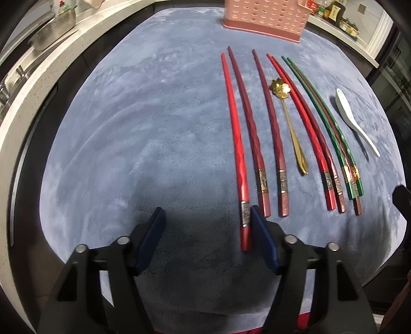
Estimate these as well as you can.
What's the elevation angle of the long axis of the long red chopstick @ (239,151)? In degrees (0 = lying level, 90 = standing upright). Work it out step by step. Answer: Ends: upper (222,53); lower (246,251)
Axis, lower to upper (right, down, forward): x=-0.03, y=-0.95, z=0.32
Up: x=0.01, y=-0.33, z=-0.94
Result: 0 degrees
